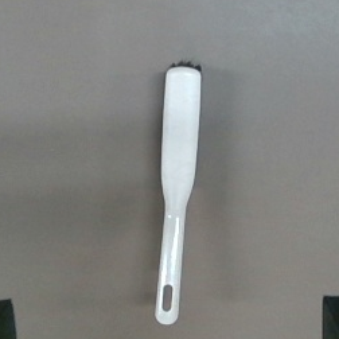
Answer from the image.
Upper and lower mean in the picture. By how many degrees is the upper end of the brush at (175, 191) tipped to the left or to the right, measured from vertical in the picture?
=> To the right by 4 deg
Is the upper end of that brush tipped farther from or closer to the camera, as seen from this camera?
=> Closer to the camera
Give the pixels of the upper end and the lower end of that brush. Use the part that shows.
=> (183, 66) and (167, 325)
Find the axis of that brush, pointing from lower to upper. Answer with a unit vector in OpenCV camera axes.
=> [0.06, -0.99, -0.15]
